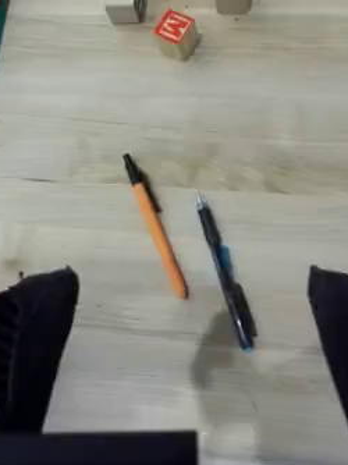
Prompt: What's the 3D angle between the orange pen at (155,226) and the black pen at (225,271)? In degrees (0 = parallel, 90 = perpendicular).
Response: 3 degrees.

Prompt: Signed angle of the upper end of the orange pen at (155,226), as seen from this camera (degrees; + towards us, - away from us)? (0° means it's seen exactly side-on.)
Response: -19

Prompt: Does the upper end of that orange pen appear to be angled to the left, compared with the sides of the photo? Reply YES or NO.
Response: YES

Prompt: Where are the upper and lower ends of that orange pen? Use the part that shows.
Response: (127,153) and (184,299)

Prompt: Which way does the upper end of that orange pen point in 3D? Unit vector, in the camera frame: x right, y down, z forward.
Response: x=-0.35, y=-0.89, z=0.29

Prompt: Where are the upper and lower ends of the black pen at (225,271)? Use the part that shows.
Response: (197,194) and (253,350)

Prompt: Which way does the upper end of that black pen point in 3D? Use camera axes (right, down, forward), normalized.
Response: x=-0.30, y=-0.90, z=0.31

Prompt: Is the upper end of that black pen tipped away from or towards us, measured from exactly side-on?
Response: Away from us.

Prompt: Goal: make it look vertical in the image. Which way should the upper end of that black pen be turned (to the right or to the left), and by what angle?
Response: Turn it to the right by 20 degrees.

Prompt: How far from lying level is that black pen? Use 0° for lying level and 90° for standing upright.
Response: 1 degree.

